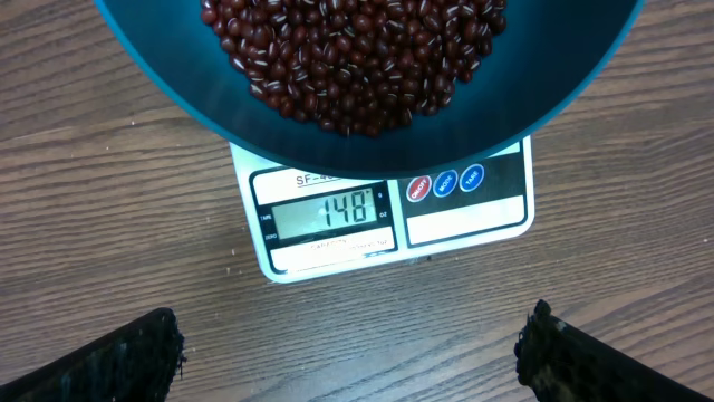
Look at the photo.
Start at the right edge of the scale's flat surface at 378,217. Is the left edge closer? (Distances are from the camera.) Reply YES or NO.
YES
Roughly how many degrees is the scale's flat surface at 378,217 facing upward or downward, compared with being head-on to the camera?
down by 16°
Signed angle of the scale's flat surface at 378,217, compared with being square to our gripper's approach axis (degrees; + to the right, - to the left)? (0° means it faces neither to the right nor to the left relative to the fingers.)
5
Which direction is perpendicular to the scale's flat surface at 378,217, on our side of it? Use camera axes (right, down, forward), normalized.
[0.08, 0.23, -0.97]
